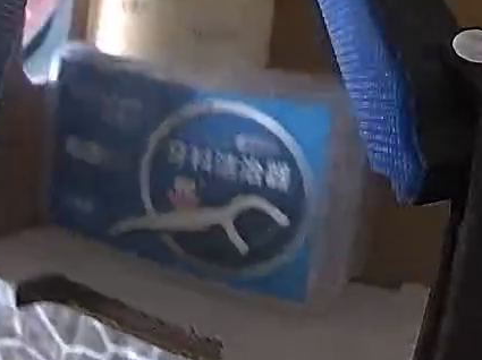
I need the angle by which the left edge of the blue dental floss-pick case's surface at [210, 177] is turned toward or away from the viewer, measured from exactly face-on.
Away from the viewer by 28°.
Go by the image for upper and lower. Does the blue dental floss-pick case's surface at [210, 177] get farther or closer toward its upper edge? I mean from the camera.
Closer.
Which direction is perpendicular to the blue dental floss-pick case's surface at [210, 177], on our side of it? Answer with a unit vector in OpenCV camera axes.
(-0.43, 0.22, -0.88)
